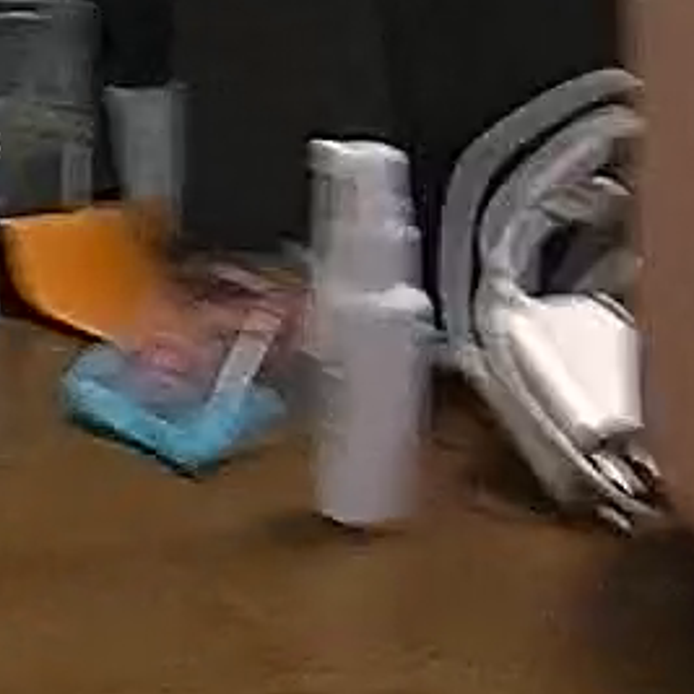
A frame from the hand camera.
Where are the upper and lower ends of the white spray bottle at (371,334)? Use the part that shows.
(357,139) and (375,528)

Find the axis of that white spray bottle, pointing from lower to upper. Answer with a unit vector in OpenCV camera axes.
(-0.04, -0.99, -0.12)

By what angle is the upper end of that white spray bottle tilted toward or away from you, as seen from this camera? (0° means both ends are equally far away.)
toward by 6 degrees

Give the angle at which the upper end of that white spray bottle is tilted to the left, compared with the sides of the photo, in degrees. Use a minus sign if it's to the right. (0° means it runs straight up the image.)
3

